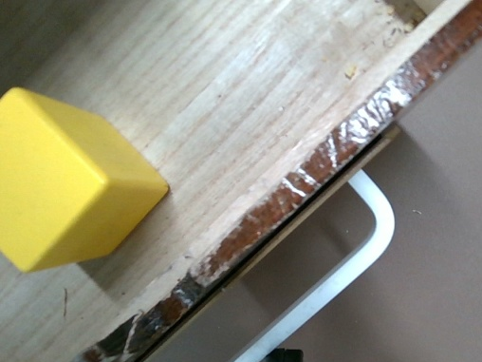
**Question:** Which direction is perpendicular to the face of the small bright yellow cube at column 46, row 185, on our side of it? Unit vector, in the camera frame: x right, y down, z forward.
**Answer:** x=-0.23, y=-0.06, z=-0.97

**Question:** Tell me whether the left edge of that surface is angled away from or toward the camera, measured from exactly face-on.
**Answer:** away

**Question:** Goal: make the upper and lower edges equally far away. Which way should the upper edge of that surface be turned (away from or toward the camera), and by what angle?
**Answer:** turn it 2 degrees toward the camera

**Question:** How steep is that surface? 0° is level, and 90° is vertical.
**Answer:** 3 degrees

